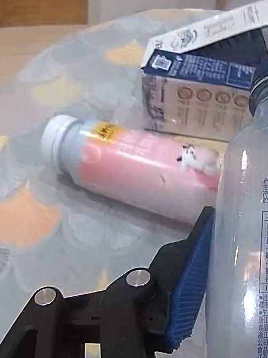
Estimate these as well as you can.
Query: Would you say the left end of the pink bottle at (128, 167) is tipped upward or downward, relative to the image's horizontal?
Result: upward
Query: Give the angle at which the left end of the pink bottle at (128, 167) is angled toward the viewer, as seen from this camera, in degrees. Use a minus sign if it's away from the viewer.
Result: -27
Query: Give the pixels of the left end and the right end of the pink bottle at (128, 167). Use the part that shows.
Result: (42, 135) and (216, 196)
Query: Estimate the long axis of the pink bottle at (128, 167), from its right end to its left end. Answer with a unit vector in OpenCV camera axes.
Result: (-0.88, -0.28, 0.39)
